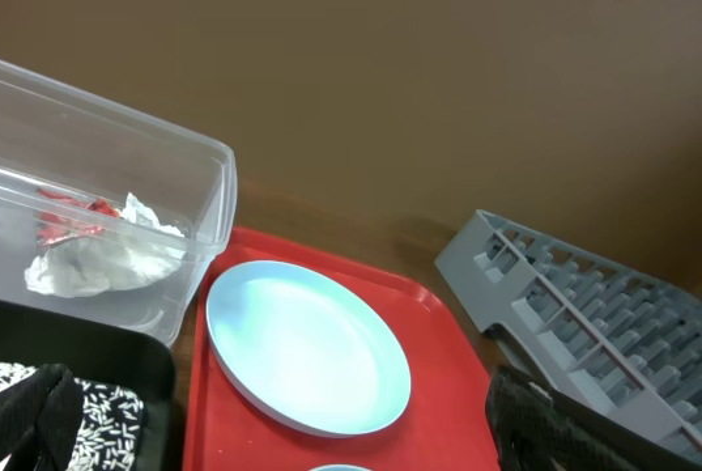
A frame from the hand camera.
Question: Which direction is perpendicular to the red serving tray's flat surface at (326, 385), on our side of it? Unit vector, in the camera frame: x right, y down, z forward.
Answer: [0.47, -0.79, -0.39]

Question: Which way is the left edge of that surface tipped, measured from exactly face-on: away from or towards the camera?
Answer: towards

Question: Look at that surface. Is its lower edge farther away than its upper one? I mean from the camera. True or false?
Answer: false

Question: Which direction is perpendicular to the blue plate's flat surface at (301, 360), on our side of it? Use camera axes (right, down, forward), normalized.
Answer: [0.45, -0.80, -0.40]

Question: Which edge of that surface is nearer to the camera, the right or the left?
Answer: left

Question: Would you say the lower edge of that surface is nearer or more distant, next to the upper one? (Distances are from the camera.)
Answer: nearer

